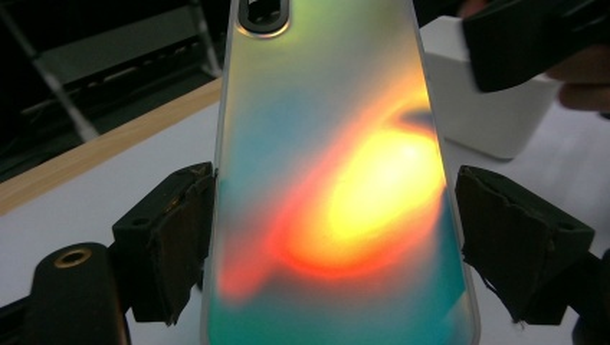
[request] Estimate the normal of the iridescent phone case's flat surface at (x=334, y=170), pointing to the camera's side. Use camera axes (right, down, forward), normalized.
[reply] (0.07, -0.34, -0.94)
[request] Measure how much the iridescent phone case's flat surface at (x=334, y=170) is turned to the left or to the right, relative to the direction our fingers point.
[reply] right by 5 degrees
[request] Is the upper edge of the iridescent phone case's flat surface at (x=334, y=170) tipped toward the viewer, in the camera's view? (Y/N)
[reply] N
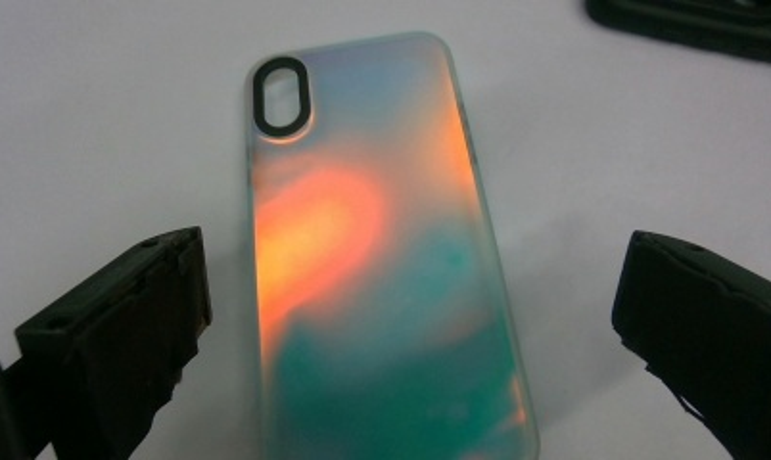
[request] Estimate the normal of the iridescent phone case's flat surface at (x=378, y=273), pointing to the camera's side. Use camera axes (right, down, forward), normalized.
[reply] (0.00, -0.27, -0.96)
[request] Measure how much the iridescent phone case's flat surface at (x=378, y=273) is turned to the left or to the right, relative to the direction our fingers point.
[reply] left by 2 degrees
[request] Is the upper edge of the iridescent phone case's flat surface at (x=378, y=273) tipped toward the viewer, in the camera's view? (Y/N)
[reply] N
